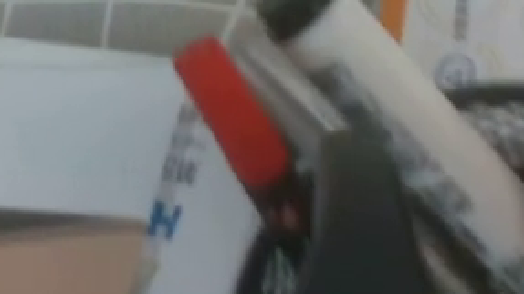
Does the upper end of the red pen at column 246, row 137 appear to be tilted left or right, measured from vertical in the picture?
left

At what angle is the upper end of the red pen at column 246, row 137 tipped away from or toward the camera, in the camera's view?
20° toward

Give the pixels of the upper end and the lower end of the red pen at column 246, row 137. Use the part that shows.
column 191, row 44 and column 302, row 232

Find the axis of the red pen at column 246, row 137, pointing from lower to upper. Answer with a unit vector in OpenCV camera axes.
x=-0.47, y=-0.81, z=-0.36

